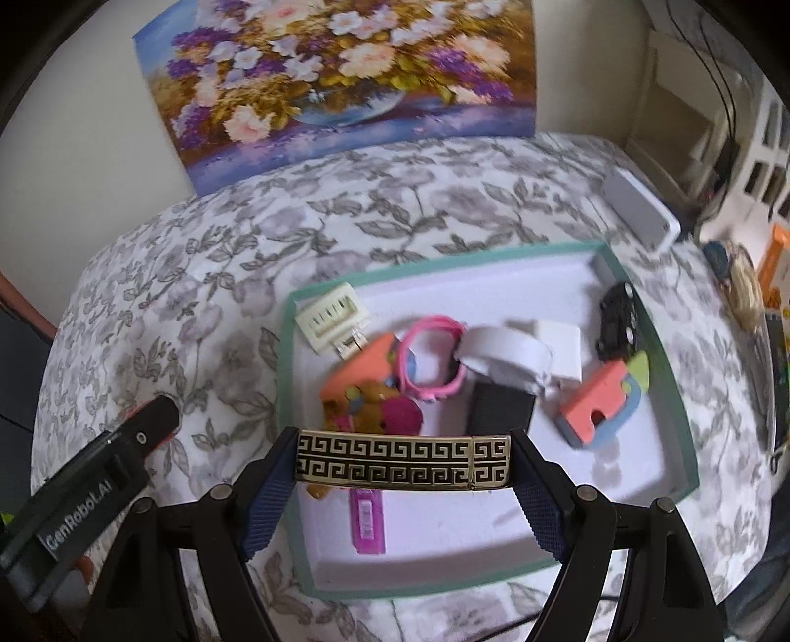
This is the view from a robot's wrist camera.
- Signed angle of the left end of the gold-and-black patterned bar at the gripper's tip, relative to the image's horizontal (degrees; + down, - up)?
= -2
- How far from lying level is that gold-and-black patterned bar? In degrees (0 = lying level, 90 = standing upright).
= 5 degrees
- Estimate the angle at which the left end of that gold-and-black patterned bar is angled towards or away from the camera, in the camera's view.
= Away from the camera by 2 degrees
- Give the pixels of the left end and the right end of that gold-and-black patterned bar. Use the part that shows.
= (296,455) and (510,462)
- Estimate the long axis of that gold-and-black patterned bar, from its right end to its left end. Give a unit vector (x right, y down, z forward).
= x=-1.00, y=-0.01, z=0.08
